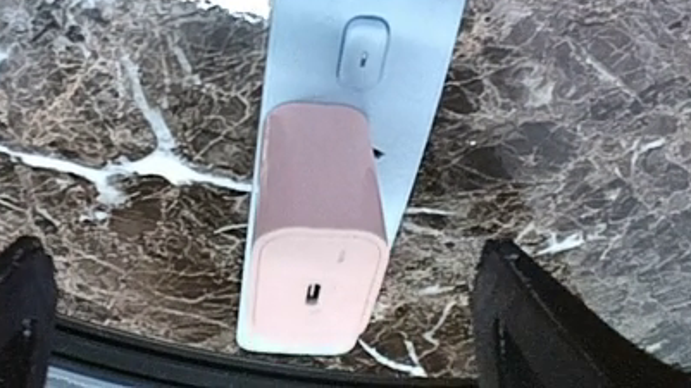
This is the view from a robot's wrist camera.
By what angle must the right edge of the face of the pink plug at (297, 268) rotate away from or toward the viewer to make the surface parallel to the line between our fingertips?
Turn it 1° away from the viewer.
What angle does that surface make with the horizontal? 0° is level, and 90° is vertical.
2°.
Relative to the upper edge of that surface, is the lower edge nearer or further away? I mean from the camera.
Further away.
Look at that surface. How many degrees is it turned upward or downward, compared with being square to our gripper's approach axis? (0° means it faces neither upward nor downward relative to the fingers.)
4° upward.
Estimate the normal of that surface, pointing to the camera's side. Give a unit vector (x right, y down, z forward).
(0.09, 0.68, -0.73)
